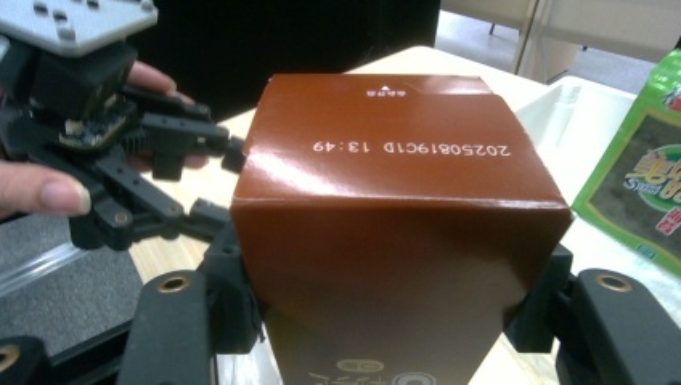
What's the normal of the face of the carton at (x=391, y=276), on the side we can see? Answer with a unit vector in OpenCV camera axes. (-0.01, 0.65, -0.76)
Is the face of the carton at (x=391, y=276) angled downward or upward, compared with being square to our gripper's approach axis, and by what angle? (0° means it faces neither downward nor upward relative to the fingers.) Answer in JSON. {"direction": "down", "degrees": 22}
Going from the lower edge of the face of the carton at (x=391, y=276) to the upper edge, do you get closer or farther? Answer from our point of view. Closer.
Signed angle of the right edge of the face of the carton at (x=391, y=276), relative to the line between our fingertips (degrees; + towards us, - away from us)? 1
